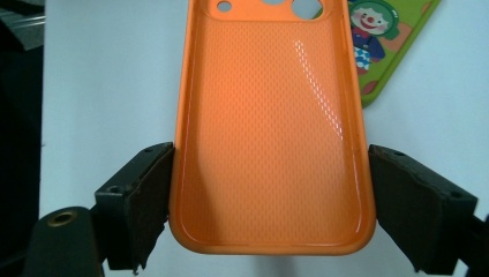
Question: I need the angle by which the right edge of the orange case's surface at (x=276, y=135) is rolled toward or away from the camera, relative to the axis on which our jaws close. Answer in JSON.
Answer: {"direction": "none", "degrees": 0}

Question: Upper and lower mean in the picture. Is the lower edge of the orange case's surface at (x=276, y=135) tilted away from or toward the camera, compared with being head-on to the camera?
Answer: toward

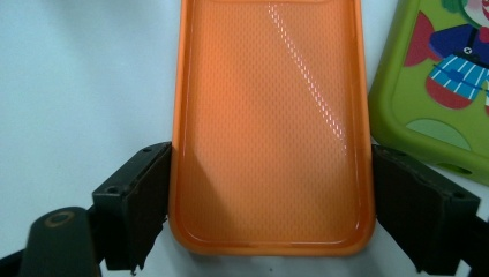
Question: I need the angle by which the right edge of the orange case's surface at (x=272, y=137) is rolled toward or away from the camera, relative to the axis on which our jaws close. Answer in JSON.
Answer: {"direction": "toward", "degrees": 2}

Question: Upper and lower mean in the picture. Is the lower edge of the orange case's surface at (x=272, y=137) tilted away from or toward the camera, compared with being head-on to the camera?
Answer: toward

